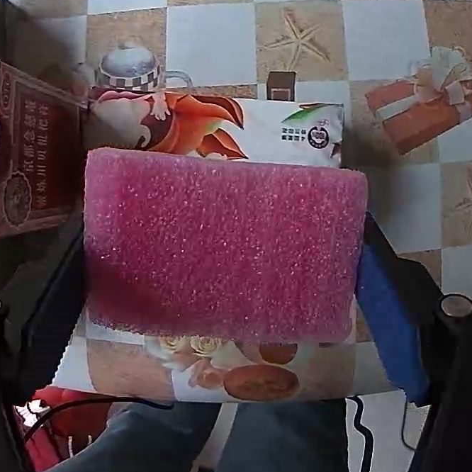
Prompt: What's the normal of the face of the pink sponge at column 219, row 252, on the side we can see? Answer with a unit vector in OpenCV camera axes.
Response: x=0.01, y=0.20, z=-0.98

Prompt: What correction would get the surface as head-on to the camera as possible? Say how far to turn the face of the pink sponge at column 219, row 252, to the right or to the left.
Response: Turn it right by 2°.

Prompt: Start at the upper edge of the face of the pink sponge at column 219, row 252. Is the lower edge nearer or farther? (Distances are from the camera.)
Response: Farther.

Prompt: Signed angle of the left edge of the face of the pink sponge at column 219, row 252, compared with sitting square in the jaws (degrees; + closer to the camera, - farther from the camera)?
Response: -2

